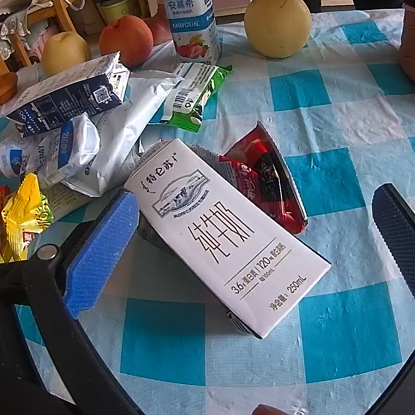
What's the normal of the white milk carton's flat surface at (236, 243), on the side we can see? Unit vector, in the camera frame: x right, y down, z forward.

[-0.16, -0.46, -0.88]

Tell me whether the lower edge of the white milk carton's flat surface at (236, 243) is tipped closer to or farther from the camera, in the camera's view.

closer

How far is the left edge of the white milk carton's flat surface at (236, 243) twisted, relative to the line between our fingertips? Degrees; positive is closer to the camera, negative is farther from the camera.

-2

